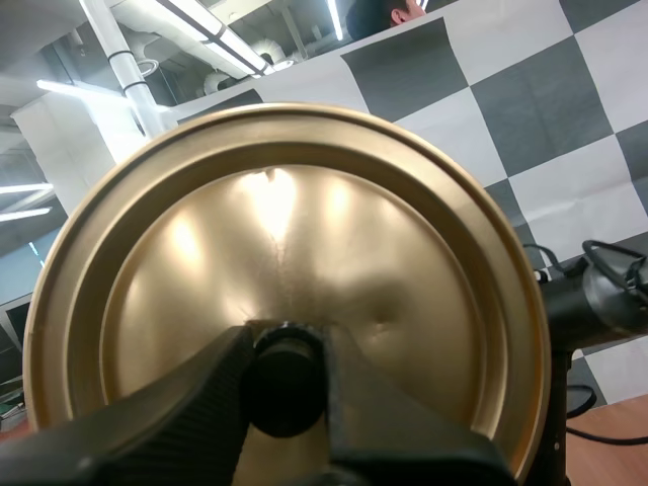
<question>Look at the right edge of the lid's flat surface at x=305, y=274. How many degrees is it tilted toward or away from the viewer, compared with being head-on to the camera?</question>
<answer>3° toward the viewer</answer>
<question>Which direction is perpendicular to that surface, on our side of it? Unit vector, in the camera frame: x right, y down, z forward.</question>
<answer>(0.00, -0.09, -1.00)</answer>
